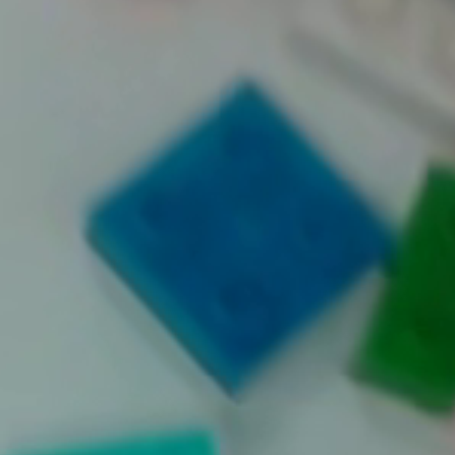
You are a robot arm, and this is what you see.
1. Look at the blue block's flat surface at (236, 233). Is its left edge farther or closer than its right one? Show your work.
Normal (right, down, forward): x=0.16, y=-0.35, z=-0.92
Result: Closer
